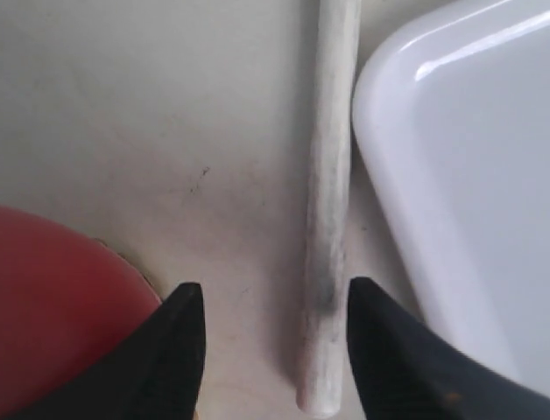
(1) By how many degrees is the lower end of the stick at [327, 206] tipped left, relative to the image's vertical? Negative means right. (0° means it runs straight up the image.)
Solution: 3
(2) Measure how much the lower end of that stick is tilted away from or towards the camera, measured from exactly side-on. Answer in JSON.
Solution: {"direction": "towards", "degrees": 5}
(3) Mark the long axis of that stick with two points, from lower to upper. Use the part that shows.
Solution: [316, 417] and [340, 0]
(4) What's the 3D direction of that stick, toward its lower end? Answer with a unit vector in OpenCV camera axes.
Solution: (-0.07, 1.00, -0.06)
